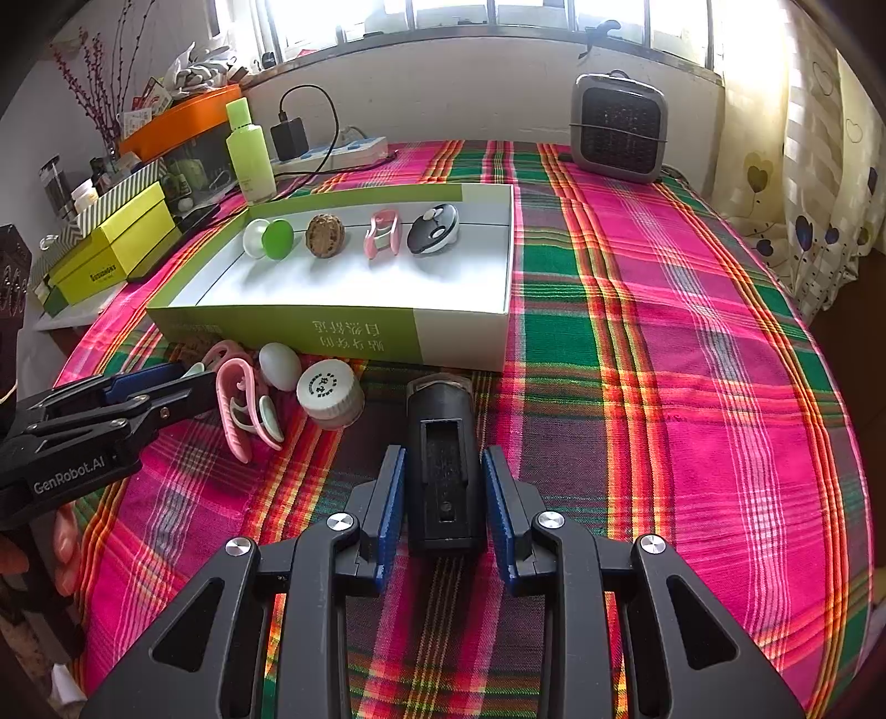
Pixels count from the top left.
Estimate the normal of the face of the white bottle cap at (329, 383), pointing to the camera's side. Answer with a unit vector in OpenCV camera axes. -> (-0.09, -0.63, -0.77)
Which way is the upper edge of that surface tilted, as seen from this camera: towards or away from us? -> away
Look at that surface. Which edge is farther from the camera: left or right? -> left
